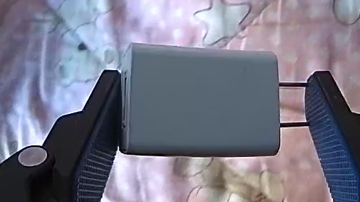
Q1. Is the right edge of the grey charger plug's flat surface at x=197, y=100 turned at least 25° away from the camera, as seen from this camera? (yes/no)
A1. no

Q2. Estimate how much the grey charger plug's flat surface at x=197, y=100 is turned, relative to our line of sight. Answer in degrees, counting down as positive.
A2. -5

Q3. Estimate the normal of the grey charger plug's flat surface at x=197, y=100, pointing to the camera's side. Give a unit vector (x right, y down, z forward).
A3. (0.19, -0.09, -0.98)

